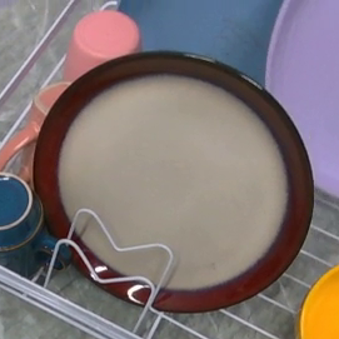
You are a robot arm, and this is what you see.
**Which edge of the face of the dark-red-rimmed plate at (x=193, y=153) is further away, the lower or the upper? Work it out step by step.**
Normal (right, down, forward): [-0.23, 0.33, -0.91]
Result: lower

